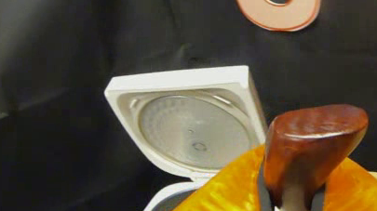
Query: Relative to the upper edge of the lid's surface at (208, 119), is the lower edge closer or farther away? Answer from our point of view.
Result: farther away
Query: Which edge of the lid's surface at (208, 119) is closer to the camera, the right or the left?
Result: right
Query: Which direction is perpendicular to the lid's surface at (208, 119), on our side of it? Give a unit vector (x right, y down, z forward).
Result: [-0.36, 0.58, -0.73]
